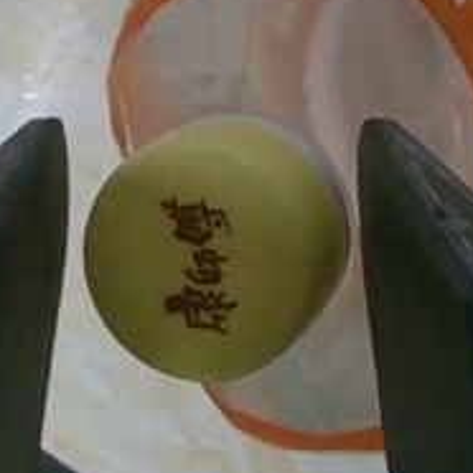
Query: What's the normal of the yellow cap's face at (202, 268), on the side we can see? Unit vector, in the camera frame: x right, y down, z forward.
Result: (-0.17, 0.16, -0.97)
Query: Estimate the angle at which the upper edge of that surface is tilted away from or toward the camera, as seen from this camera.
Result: Toward by 11°
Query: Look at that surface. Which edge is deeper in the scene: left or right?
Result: Left
